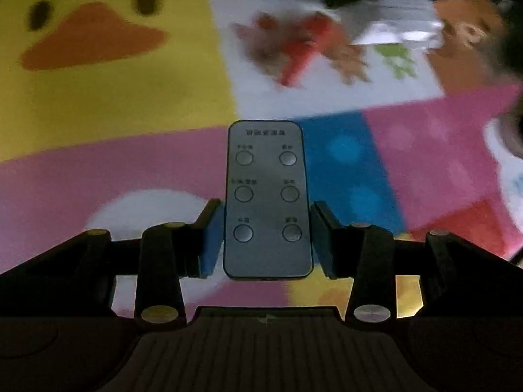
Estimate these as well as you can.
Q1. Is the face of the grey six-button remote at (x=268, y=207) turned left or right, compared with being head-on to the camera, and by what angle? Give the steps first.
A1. Normal (right, down, forward): [0.00, -0.31, -0.95]
Result: Right by 1 degree

